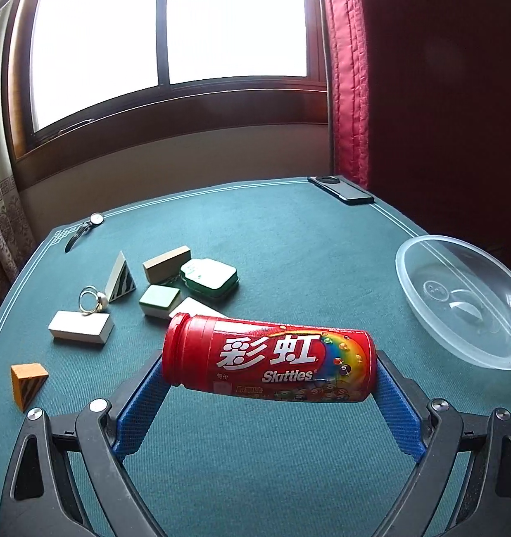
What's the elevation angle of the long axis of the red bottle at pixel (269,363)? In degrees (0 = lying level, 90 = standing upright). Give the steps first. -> Ends: left (163,346); right (376,370)
Axis, right to left (right, down, forward): (-0.99, -0.12, 0.05)
Up: (-0.05, -0.79, -0.61)
Result: 7 deg
